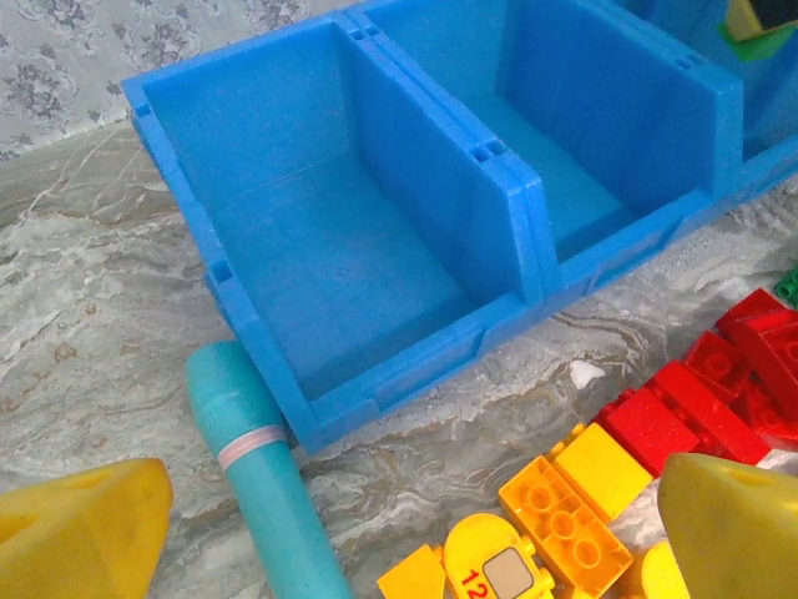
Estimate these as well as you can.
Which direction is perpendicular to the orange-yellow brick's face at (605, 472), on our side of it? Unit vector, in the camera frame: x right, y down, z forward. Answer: x=-0.06, y=-0.51, z=-0.86
